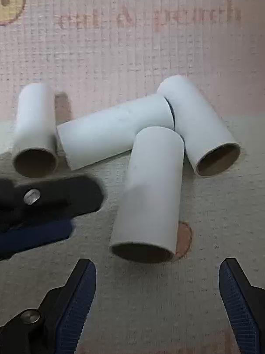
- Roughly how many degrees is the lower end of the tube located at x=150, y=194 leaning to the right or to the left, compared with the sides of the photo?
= To the left by 11°
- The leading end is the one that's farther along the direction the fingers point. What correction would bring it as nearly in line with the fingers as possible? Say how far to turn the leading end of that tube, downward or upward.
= Turn it downward by 44°
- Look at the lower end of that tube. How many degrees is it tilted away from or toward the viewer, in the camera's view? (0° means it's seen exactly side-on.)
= Toward the viewer by 33°
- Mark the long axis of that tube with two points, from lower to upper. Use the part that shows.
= x=137, y=262 and x=163, y=127
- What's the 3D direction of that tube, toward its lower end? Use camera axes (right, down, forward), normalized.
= (-0.20, 0.81, -0.55)
